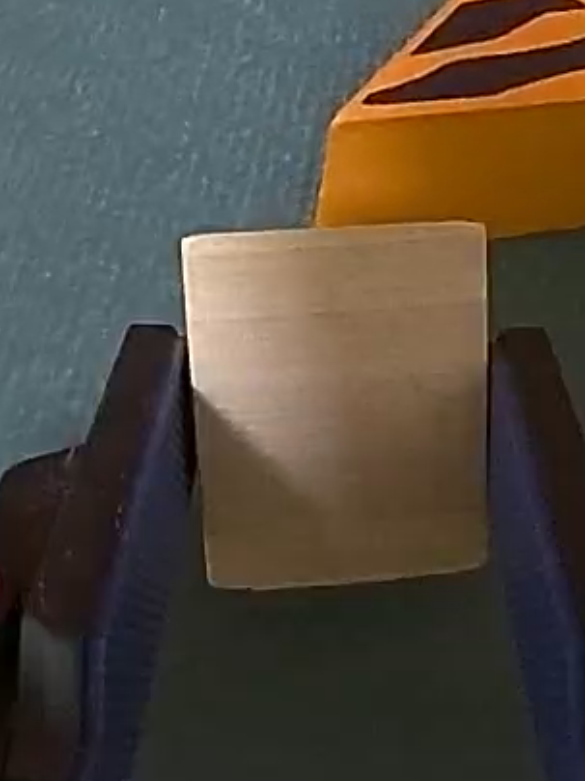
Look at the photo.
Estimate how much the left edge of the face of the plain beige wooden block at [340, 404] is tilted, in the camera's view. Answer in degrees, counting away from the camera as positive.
-3
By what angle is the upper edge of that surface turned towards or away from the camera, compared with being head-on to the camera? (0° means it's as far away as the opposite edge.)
Towards the camera by 20 degrees.
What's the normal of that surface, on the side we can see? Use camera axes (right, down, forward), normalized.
(0.00, 0.33, -0.94)
